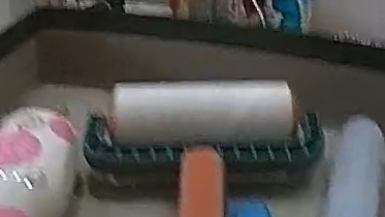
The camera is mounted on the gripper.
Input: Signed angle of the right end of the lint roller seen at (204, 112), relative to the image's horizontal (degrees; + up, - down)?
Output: 0
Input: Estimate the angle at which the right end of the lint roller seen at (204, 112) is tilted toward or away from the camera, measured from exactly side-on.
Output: 1 deg toward
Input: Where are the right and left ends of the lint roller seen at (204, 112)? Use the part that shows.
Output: (298, 113) and (109, 114)
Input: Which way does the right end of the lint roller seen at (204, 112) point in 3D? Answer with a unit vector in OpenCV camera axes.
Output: [1.00, -0.01, -0.04]
